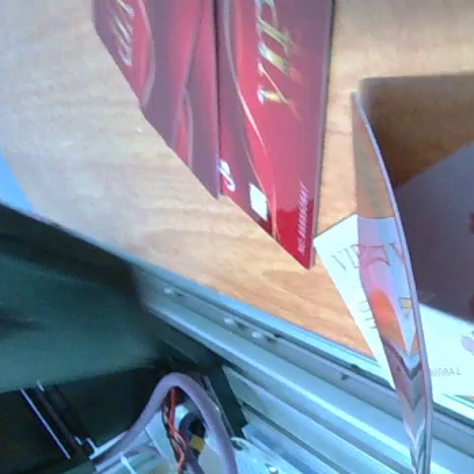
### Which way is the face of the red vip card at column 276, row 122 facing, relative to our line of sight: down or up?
Down

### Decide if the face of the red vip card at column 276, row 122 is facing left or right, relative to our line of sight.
Left

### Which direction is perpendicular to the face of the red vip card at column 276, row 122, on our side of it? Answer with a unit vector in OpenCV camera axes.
(-0.83, 0.41, -0.38)

